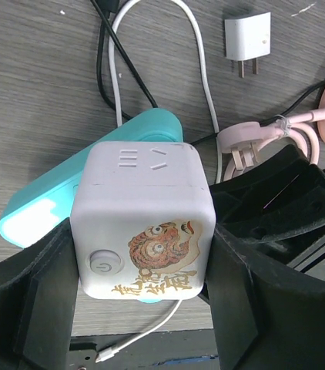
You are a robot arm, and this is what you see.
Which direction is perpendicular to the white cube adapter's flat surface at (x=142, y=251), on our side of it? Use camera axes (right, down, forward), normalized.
[0.06, 0.55, -0.83]

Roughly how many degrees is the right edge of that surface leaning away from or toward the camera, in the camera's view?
0 degrees.

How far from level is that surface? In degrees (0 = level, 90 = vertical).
16 degrees.

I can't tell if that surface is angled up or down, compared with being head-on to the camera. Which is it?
Down.

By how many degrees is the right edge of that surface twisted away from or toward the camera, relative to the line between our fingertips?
1 degree away.

